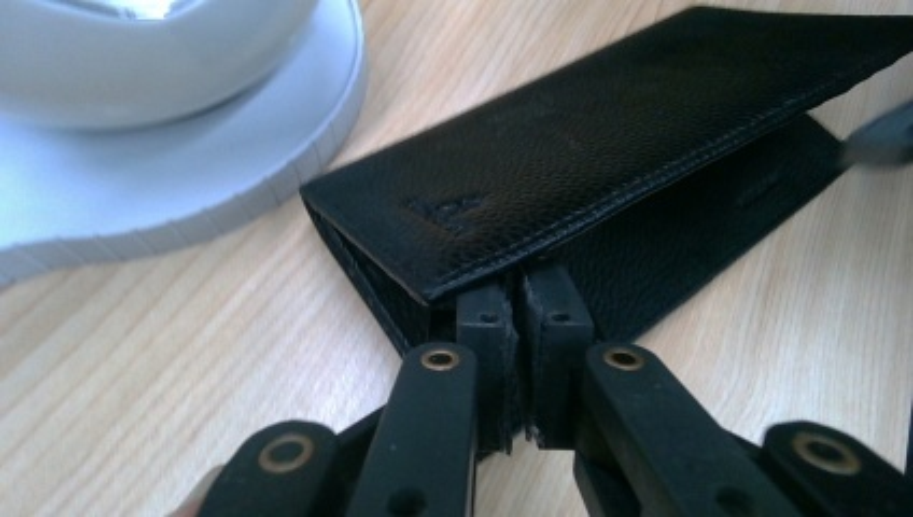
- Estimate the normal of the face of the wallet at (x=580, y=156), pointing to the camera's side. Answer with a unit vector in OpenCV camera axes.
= x=-0.19, y=-0.74, z=-0.64
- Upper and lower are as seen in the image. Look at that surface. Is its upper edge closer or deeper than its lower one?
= Deeper
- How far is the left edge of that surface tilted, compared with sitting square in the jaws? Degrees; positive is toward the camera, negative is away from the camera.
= -11
